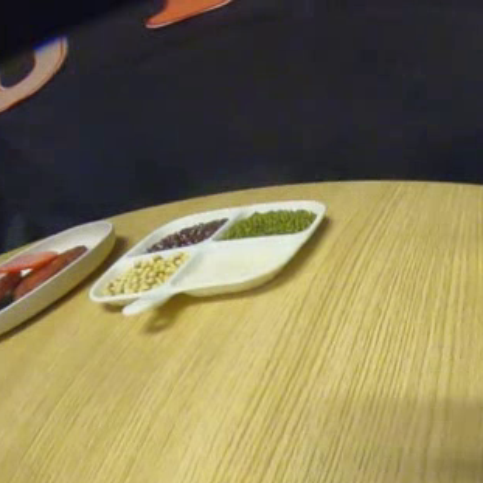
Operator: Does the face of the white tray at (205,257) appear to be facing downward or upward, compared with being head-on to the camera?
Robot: Up.
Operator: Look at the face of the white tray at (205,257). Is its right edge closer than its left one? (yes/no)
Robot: Yes.
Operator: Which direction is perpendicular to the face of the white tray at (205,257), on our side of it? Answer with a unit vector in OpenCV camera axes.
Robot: (-0.26, -0.88, -0.40)
